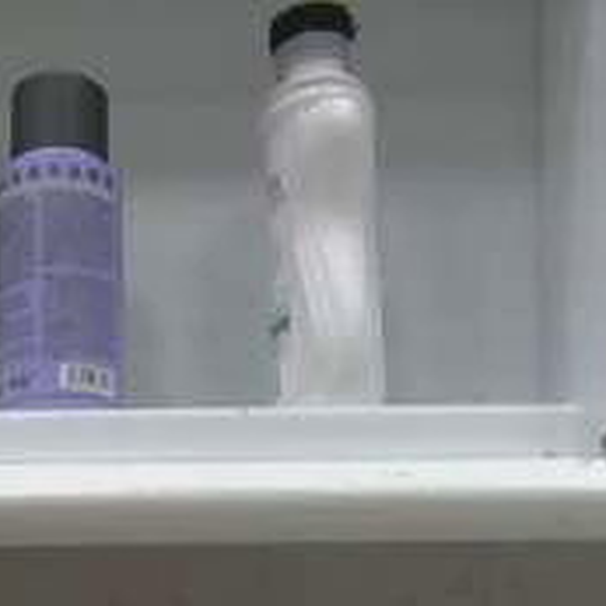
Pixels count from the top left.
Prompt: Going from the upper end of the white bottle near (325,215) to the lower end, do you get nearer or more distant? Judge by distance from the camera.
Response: Nearer

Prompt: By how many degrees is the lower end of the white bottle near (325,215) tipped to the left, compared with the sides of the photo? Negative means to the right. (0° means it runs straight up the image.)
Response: -5

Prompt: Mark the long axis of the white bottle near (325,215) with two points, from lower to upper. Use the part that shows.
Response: (341,405) and (307,3)

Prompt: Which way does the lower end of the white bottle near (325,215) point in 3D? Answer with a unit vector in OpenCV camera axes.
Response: (0.10, 0.92, -0.39)

